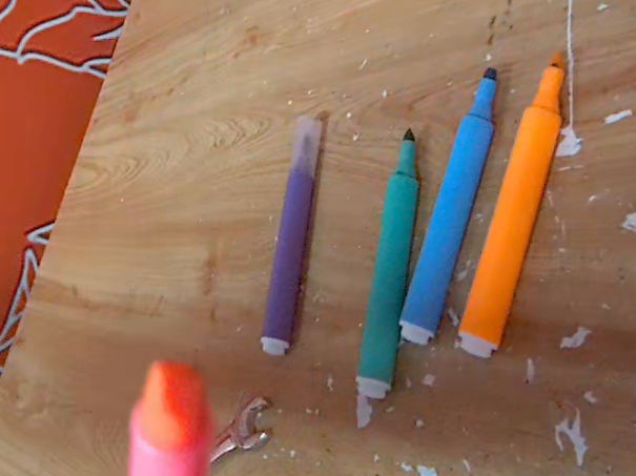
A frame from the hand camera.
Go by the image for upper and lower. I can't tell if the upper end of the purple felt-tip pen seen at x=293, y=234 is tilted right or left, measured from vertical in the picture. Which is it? Right.
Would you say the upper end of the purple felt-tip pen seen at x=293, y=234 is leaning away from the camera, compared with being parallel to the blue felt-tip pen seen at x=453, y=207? Yes.
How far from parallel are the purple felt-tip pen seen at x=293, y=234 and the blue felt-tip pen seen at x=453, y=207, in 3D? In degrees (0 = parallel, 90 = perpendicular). 17°.
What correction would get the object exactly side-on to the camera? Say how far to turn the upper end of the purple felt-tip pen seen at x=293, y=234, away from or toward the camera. Turn it toward the camera by 22°.
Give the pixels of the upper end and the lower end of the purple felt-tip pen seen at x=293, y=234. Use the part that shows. x=311, y=116 and x=275, y=355
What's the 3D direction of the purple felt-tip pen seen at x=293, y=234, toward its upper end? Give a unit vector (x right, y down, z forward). x=0.14, y=-0.92, z=0.37
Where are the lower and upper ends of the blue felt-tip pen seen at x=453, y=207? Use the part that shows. x=413, y=342 and x=494, y=69
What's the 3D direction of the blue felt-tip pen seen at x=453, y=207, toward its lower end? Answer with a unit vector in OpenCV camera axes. x=-0.34, y=0.93, z=-0.15
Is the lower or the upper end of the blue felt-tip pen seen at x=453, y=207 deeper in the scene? Upper.
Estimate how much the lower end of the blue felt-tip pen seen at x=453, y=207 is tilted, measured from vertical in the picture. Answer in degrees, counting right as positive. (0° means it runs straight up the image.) -17
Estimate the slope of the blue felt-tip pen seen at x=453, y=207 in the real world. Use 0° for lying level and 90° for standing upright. 1°.
